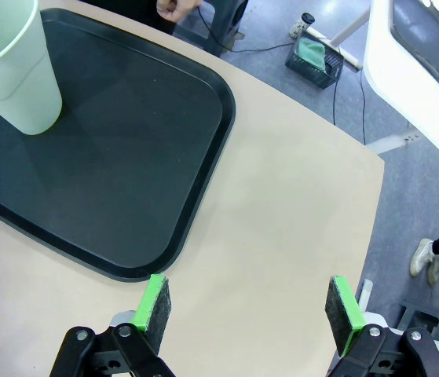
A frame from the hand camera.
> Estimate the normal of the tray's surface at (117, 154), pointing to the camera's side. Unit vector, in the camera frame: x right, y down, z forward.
x=0.25, y=-0.16, z=-0.95
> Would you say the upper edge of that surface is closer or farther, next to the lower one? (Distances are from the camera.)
farther
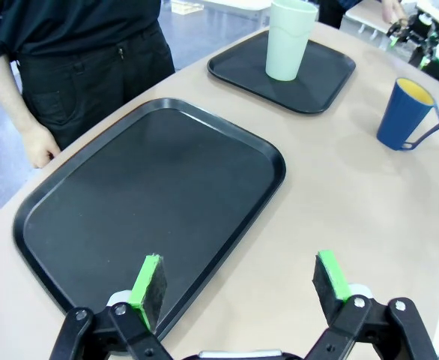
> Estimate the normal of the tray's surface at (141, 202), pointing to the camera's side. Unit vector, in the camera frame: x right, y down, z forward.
x=0.04, y=-0.61, z=-0.79
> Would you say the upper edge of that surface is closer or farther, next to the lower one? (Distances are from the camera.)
farther
